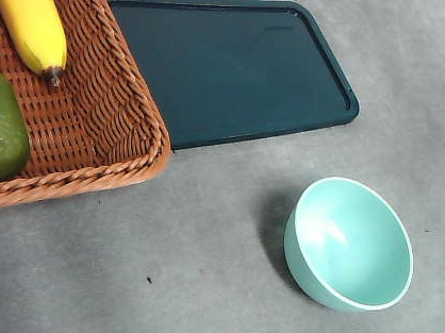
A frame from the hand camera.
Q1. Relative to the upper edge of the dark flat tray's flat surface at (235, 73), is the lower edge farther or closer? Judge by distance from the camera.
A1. Closer

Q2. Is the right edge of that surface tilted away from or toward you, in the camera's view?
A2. Away from me

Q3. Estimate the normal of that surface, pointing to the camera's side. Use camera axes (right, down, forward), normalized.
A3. [0.40, -0.52, -0.76]

